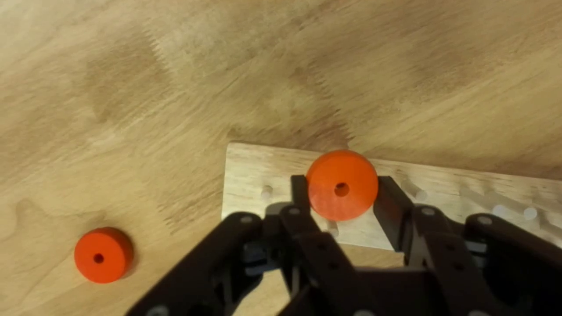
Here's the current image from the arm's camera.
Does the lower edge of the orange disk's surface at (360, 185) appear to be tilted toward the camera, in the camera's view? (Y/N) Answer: N
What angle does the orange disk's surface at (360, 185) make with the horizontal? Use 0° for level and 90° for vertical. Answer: 9°
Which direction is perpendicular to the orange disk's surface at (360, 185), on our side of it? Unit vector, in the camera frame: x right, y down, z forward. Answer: [0.05, 0.20, -0.98]
